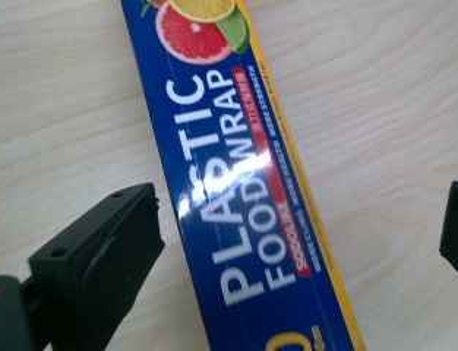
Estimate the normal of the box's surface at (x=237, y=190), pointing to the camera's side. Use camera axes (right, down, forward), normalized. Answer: x=0.11, y=-0.28, z=-0.96
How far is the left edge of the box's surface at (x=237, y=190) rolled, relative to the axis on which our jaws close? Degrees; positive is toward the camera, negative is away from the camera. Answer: 13
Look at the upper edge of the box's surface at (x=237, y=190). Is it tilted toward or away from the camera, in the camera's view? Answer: away from the camera
